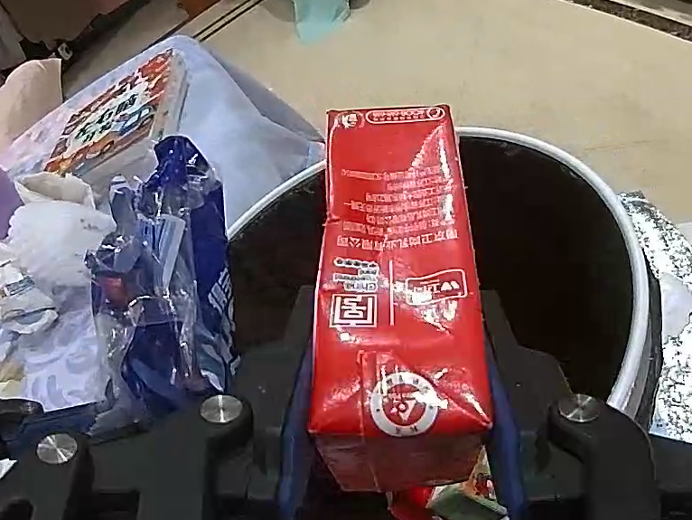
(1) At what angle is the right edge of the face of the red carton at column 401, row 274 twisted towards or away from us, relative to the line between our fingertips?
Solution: 5° towards us
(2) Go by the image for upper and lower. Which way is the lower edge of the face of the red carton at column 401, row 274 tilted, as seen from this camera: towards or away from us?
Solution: Towards us
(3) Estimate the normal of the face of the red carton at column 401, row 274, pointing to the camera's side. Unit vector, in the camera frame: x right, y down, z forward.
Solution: x=-0.15, y=-0.54, z=-0.83
